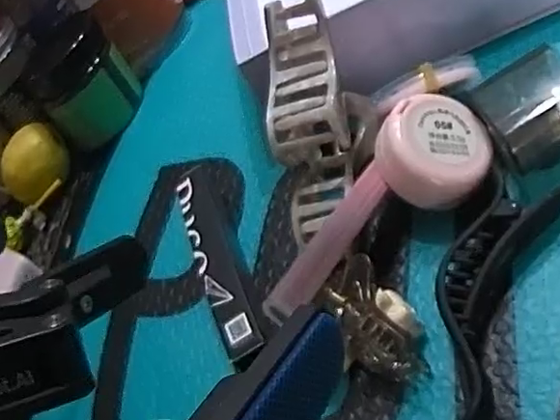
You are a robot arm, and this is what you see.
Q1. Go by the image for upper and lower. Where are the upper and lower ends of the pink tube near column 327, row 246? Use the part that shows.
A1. column 384, row 171 and column 272, row 323

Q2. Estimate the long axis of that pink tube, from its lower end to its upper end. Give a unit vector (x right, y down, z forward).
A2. (0.58, -0.64, 0.51)

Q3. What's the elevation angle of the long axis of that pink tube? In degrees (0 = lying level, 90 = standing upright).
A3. 16°.

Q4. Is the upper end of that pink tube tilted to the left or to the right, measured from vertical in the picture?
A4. Right.

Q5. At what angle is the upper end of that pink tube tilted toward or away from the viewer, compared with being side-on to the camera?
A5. 32° away.

